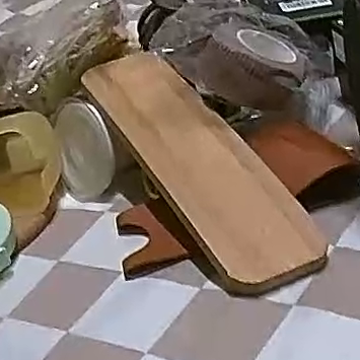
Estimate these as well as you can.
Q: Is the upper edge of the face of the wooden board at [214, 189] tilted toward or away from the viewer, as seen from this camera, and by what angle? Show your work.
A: Normal (right, down, forward): x=-0.10, y=-0.70, z=-0.71
Result: 44° away
